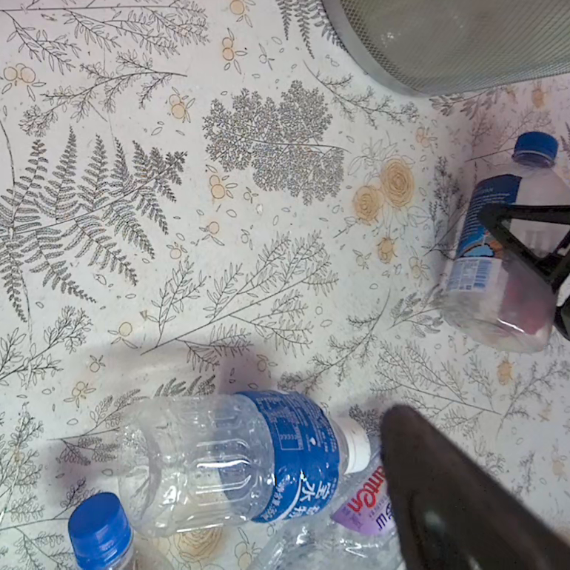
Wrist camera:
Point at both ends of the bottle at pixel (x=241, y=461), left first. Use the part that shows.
(x=119, y=481) and (x=367, y=439)
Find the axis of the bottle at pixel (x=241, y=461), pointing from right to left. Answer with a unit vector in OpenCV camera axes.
x=-0.84, y=0.07, z=-0.53
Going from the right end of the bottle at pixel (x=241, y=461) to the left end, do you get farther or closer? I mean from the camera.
Closer.
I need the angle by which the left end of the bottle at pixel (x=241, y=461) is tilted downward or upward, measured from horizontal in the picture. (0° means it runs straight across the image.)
Downward by 10°.
